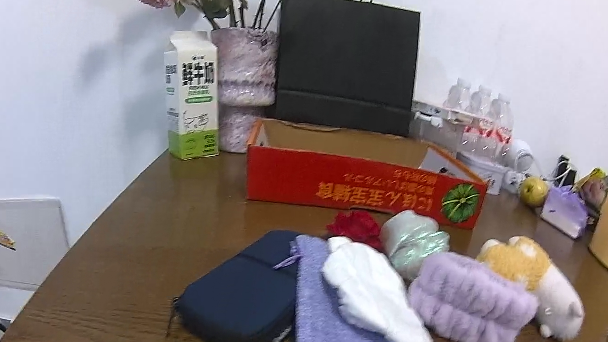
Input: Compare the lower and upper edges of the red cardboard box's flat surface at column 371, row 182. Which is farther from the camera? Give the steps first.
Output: Normal (right, down, forward): (0.04, 0.34, -0.94)
Result: Lower.
